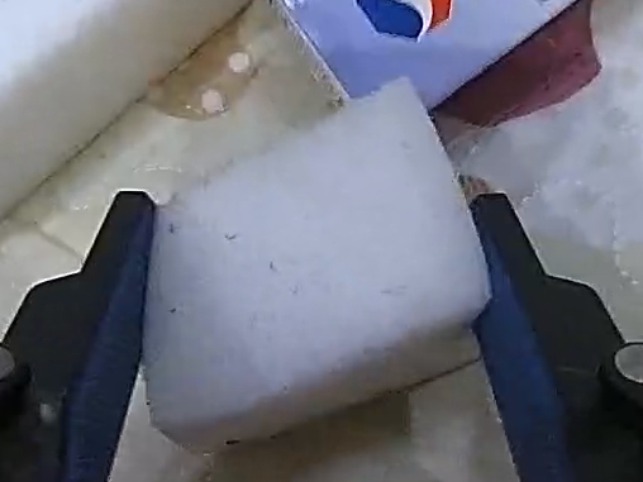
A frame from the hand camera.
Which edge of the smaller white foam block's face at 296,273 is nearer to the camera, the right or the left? the right edge
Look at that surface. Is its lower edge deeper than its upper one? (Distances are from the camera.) no
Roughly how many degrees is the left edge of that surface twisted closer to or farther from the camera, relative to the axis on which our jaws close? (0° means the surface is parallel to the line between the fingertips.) 16° farther from the camera
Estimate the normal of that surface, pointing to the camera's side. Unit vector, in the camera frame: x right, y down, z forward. [-0.24, -0.30, -0.92]
